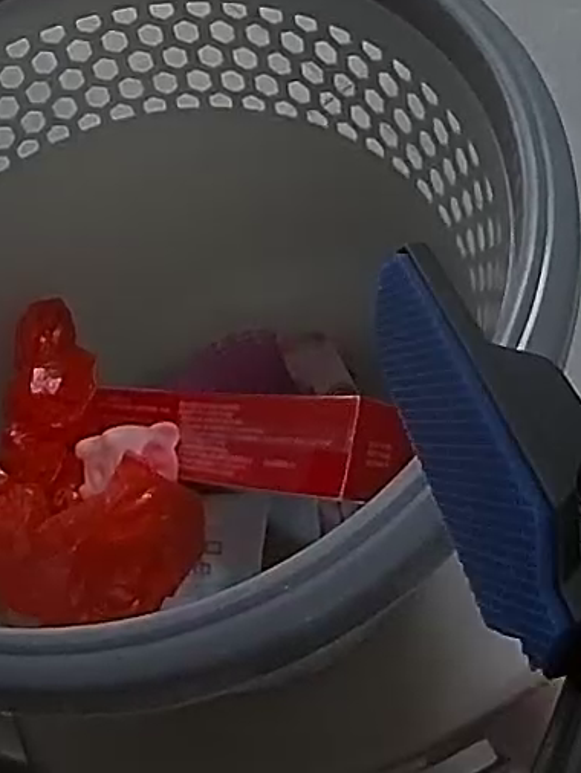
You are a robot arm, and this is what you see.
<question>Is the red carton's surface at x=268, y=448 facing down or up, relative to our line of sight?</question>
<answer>up</answer>
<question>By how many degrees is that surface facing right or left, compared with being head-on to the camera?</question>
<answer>left by 46 degrees</answer>
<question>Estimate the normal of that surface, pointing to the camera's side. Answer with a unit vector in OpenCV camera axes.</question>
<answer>x=-0.69, y=-0.25, z=-0.68</answer>
